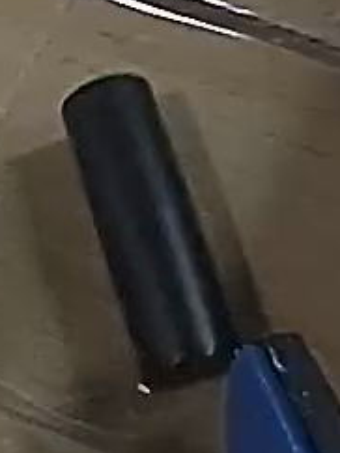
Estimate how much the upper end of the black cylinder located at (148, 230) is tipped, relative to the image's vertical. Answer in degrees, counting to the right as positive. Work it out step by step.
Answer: Ends: upper (97, 79); lower (197, 381)
Result: -18
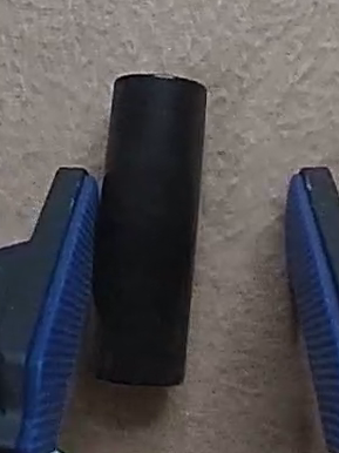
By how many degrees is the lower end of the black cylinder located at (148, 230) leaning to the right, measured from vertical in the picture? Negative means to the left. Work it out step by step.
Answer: Ends: lower (133, 385); upper (164, 75)
Result: -6
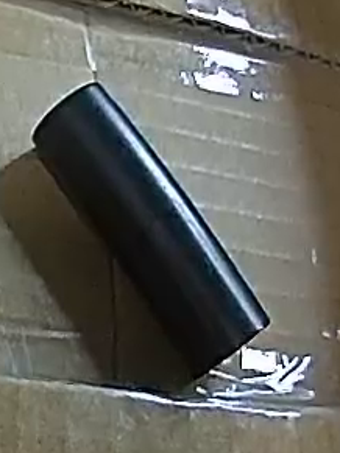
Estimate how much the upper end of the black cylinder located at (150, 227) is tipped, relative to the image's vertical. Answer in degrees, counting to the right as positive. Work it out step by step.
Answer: Ends: upper (58, 101); lower (234, 357)
Result: -35
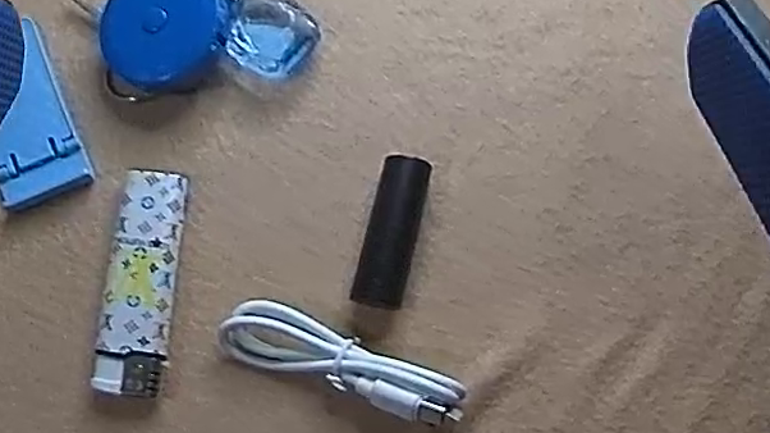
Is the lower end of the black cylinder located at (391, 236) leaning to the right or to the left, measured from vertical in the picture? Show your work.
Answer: Ends: lower (370, 315); upper (411, 155)
Result: To the left.
